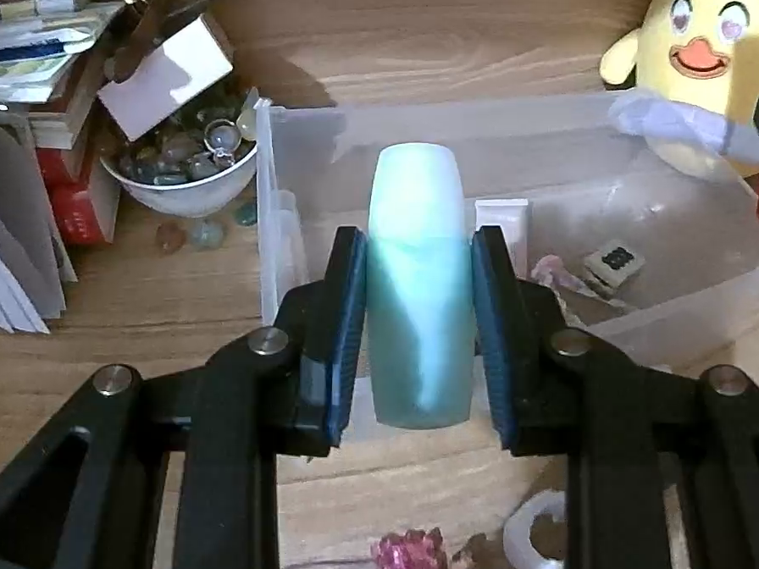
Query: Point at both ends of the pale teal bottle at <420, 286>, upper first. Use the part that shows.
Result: <417, 142> and <424, 429>
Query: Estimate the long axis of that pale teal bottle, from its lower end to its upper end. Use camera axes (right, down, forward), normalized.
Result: [0.00, -0.99, 0.17]
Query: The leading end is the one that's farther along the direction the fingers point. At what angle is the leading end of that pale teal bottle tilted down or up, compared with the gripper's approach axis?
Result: 46 deg up
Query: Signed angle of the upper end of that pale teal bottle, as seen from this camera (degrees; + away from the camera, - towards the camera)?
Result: 10
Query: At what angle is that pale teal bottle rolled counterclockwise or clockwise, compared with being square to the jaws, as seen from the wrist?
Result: 2 deg counterclockwise
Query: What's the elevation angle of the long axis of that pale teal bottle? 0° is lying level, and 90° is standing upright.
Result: 26 deg
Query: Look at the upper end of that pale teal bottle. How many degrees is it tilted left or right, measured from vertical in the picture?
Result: 1 deg left
